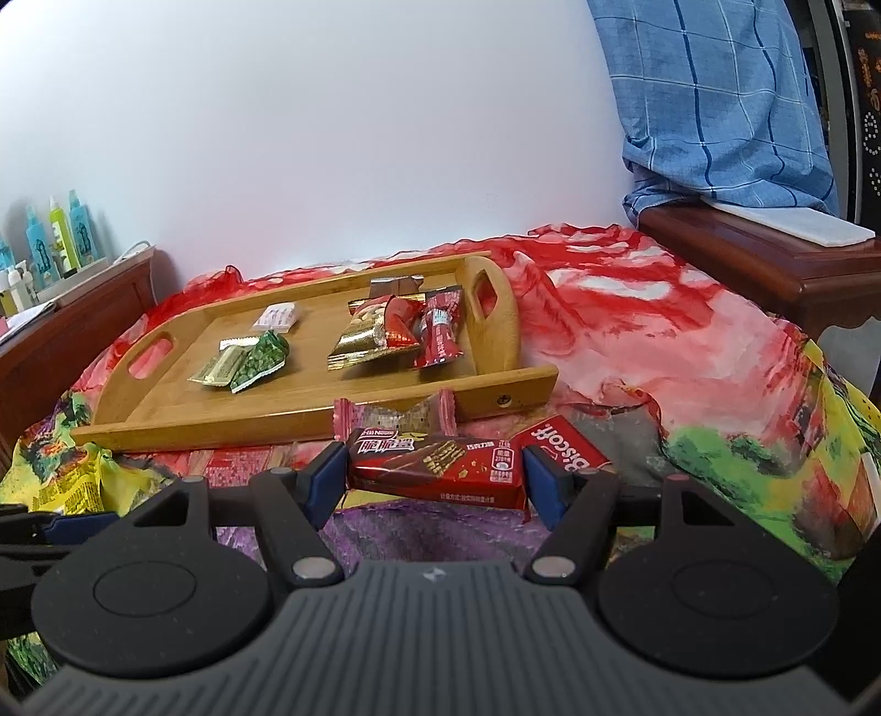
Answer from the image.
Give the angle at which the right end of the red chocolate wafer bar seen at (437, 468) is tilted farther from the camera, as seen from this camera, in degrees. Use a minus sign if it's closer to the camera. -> -6
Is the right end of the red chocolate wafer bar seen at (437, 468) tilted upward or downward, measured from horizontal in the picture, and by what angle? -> Downward by 7°
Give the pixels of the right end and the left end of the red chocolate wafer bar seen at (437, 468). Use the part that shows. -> (531, 477) and (345, 455)
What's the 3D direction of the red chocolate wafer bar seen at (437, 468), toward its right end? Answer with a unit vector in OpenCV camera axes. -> (0.99, 0.09, -0.13)
